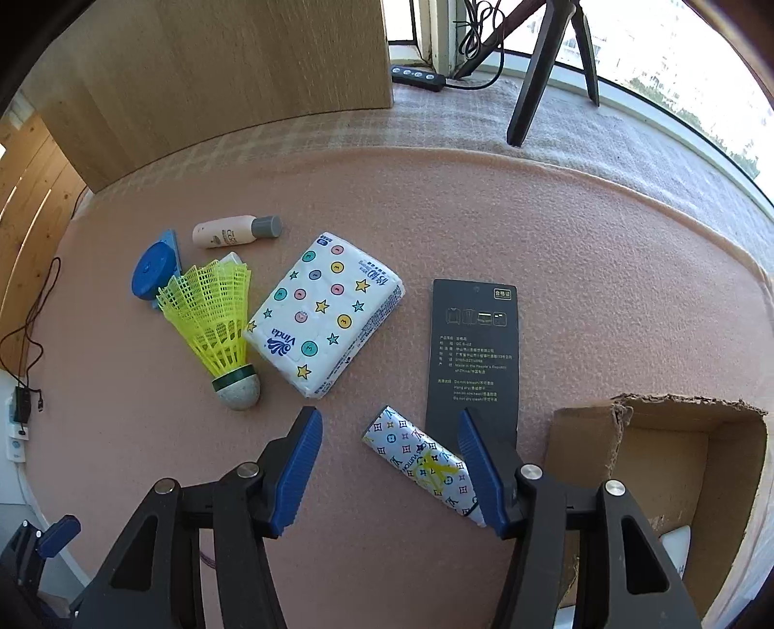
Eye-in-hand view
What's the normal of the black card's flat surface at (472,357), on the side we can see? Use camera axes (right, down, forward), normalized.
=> [-0.11, -0.31, -0.94]
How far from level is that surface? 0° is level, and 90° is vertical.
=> 1°.
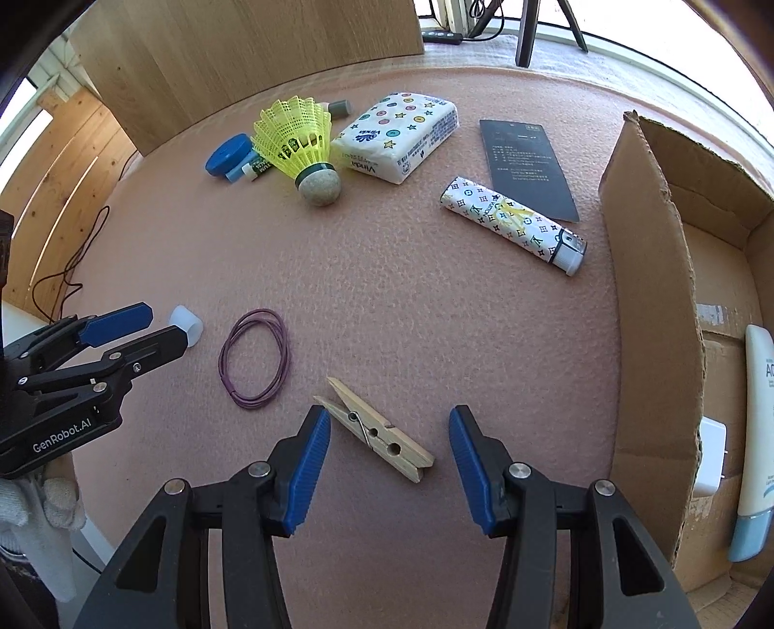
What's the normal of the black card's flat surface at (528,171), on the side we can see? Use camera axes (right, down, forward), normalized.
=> [-0.24, -0.34, -0.91]
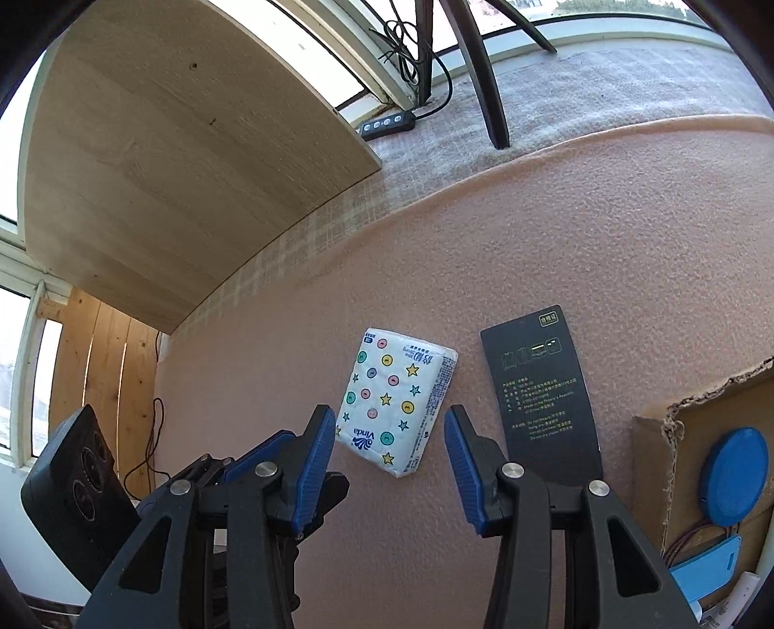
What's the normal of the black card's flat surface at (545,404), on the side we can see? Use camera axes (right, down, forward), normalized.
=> [-0.55, -0.28, -0.78]
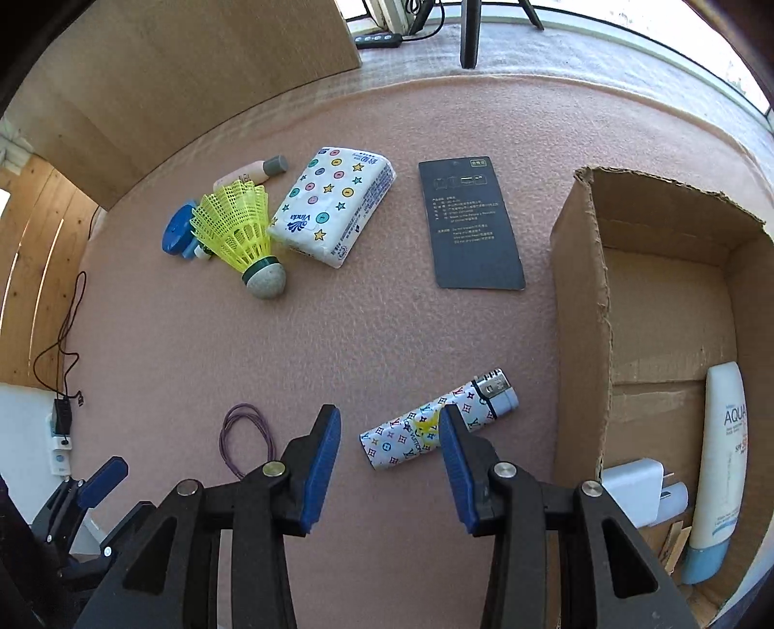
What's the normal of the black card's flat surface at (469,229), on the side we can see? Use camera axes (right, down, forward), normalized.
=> [-0.26, -0.24, -0.93]
